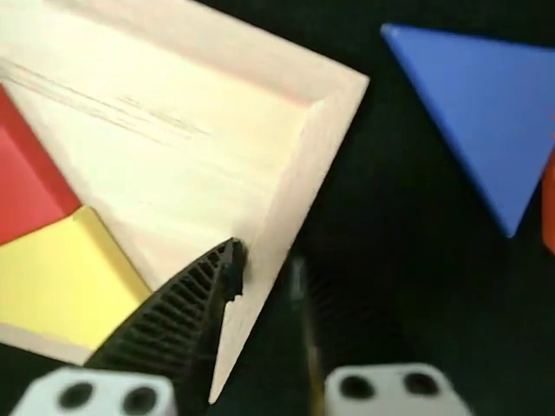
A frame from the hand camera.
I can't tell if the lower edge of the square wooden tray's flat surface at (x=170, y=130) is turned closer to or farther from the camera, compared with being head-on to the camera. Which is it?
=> farther
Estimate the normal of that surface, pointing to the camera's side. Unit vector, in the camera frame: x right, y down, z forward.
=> x=-0.02, y=0.46, z=-0.89
